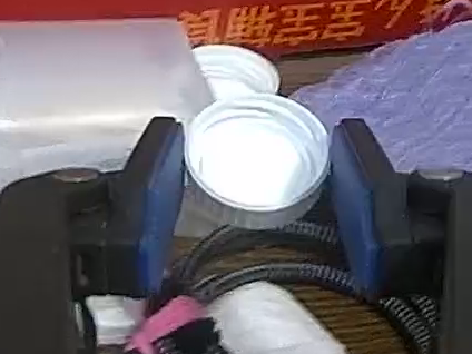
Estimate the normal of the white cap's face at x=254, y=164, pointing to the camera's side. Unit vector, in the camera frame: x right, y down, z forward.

[0.00, -0.47, -0.88]

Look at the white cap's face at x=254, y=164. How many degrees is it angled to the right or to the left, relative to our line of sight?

1 degree to the right

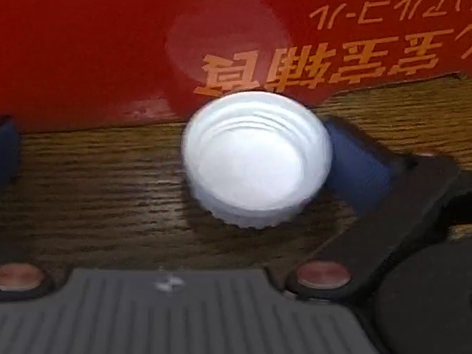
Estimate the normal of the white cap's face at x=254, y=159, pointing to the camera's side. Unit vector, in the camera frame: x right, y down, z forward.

[0.01, -0.39, -0.92]

